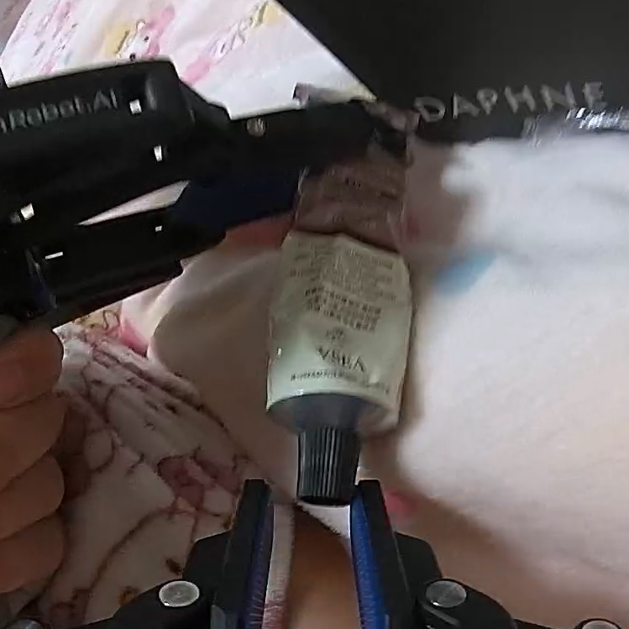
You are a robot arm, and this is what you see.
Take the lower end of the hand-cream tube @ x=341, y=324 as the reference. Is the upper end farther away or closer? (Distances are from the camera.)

farther away

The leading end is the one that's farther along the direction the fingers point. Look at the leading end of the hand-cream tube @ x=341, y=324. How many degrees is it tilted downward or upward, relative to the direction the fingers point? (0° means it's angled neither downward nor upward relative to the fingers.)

upward by 55°

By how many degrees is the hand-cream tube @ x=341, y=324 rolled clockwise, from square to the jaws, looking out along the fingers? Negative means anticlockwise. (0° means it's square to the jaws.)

6

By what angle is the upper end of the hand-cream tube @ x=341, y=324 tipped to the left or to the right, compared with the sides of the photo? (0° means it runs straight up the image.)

to the right by 4°

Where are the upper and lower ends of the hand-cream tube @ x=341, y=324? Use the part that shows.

x=352, y=143 and x=328, y=506

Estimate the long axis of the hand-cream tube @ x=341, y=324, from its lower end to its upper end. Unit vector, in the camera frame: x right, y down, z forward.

x=0.08, y=-0.90, z=0.43

